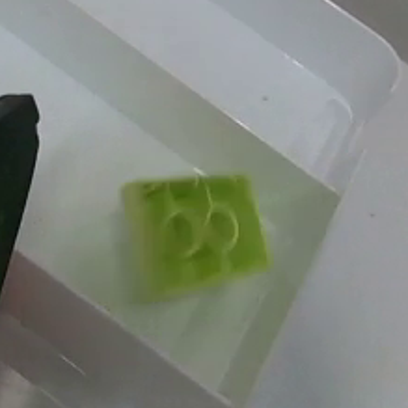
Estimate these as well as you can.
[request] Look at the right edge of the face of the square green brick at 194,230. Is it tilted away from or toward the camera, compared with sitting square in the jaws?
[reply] away
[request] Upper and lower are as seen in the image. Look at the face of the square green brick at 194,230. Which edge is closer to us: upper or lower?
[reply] lower
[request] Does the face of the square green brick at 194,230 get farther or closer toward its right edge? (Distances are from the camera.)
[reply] farther
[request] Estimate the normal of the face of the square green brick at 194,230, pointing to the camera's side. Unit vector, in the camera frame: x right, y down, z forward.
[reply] x=0.32, y=-0.34, z=-0.89
